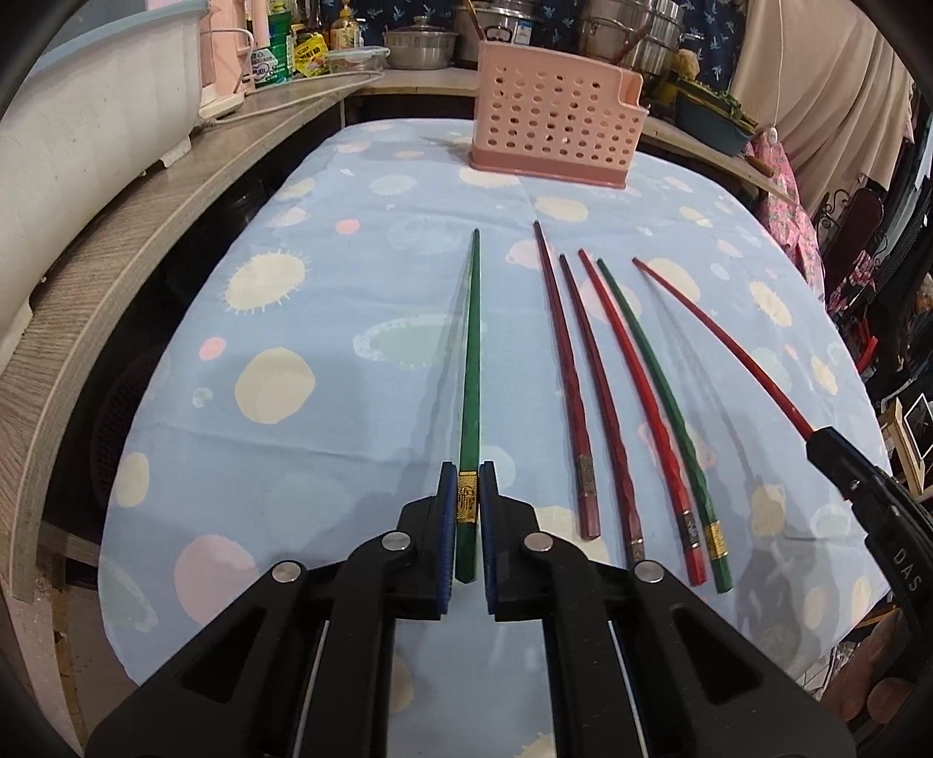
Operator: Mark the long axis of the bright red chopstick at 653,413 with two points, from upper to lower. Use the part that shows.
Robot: 580,250 and 699,584
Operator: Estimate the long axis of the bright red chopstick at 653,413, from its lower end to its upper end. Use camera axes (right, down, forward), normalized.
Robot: [-0.10, -0.83, 0.54]
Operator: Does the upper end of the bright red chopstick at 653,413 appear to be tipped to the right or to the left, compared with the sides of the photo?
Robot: Left.
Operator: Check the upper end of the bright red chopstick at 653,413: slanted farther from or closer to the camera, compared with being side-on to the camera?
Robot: Farther.
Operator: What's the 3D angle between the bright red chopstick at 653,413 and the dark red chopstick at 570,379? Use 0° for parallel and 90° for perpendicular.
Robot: 6 deg.
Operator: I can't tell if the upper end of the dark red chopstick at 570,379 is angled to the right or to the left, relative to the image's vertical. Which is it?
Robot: Left.
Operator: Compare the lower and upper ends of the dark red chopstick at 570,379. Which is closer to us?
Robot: Lower.
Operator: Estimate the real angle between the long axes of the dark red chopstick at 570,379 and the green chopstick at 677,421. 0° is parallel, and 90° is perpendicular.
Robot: 8 deg.
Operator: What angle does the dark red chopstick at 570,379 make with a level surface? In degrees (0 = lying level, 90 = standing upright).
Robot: 0 deg.
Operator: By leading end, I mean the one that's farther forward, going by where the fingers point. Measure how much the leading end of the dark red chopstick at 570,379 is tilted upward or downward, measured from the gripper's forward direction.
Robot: 41 deg up.
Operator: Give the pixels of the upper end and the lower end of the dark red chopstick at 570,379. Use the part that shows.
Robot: 535,221 and 591,539
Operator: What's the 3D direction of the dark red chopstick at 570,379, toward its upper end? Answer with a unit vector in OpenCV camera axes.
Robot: [0.01, -0.83, 0.56]
